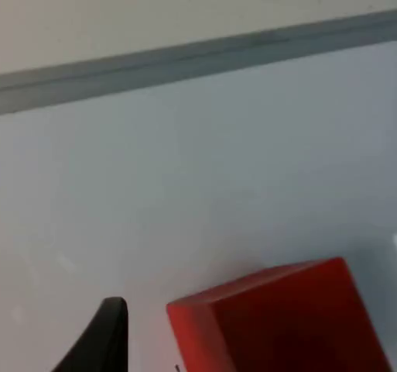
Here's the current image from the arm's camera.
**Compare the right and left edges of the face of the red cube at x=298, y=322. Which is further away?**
Right

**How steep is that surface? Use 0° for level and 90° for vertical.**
1°

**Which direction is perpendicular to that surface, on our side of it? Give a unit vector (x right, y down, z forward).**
[0.34, -0.29, -0.90]

